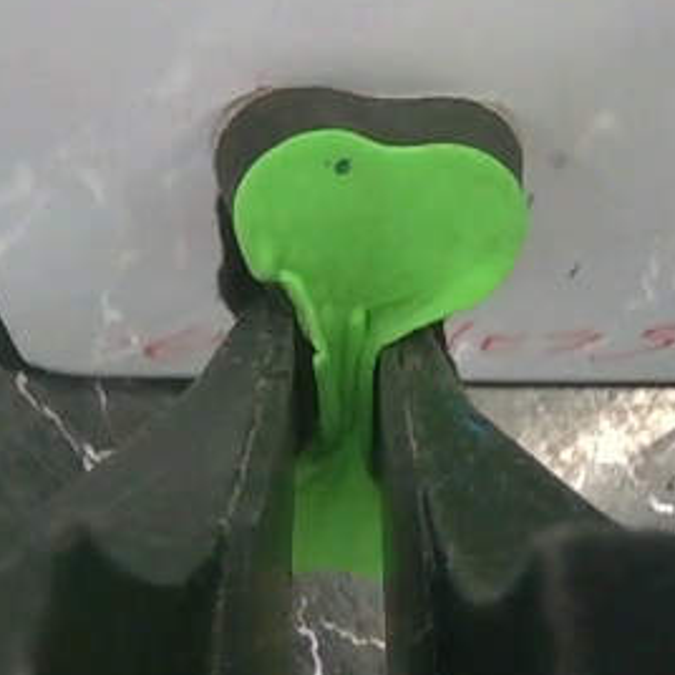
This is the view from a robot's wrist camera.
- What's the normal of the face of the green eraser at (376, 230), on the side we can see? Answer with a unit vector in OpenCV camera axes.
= x=0.00, y=0.58, z=-0.82
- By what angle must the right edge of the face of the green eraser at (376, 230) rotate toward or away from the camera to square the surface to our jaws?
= 0°
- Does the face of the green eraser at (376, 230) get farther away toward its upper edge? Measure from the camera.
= No
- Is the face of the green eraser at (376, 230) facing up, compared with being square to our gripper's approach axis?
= Yes
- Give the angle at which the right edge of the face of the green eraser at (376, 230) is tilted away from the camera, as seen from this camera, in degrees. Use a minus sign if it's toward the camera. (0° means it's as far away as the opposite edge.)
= 2
